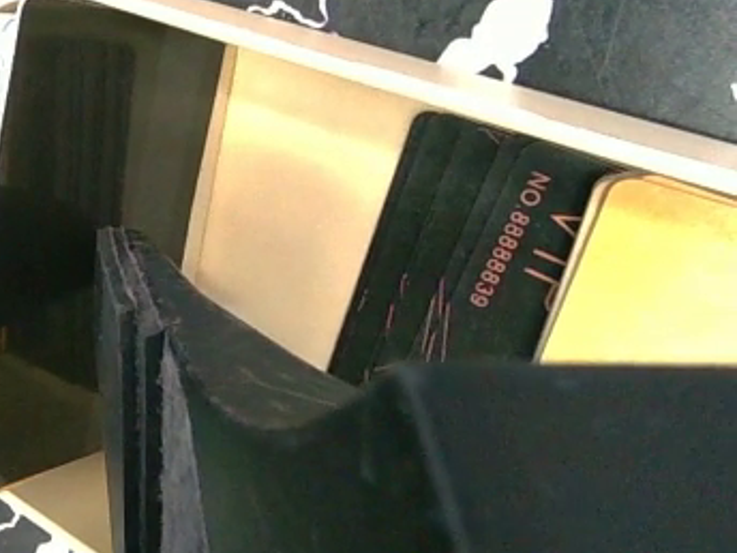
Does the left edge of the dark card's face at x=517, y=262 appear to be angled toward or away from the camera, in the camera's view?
Away.

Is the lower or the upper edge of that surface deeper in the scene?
Lower.

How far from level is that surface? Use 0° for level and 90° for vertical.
13°.

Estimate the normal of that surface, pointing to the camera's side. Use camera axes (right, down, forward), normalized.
[-0.48, 0.23, -0.85]

